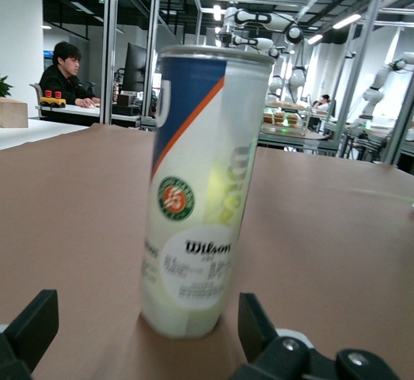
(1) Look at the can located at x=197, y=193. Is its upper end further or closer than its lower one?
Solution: Closer.
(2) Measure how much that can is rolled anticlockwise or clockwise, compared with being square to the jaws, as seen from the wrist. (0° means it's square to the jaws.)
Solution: 7 deg clockwise.
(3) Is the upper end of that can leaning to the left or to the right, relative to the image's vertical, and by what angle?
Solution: 8 deg to the right.
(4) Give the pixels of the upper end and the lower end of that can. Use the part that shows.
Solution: x=217, y=46 and x=177, y=338
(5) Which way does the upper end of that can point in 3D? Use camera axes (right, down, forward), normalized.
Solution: x=0.14, y=-0.94, z=-0.31
